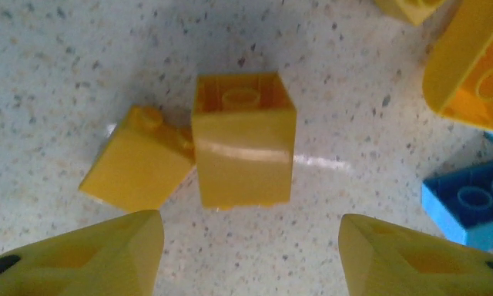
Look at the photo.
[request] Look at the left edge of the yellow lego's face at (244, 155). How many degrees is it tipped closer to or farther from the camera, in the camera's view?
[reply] 6 deg closer
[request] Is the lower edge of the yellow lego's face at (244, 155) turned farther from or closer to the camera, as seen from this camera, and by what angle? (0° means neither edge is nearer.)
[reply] 35 deg farther
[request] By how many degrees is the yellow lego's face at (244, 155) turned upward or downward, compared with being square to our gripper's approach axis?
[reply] 1 deg down
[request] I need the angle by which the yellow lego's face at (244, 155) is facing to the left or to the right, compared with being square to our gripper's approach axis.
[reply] 6 deg right
